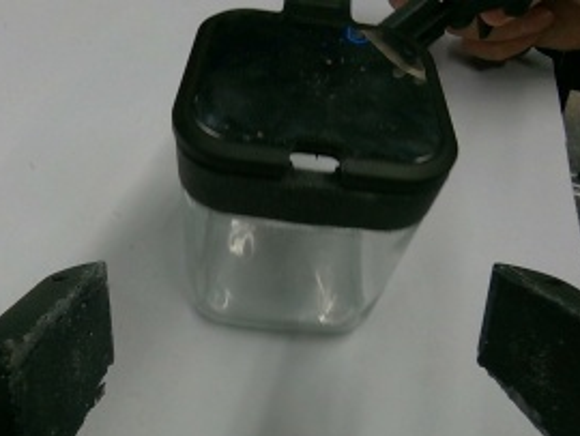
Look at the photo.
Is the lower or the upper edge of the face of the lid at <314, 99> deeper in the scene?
upper
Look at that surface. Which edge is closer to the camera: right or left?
left
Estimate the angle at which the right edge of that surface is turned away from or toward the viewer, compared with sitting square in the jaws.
away by 4°
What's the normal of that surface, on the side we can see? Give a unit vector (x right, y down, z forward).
(0.13, -0.63, -0.77)
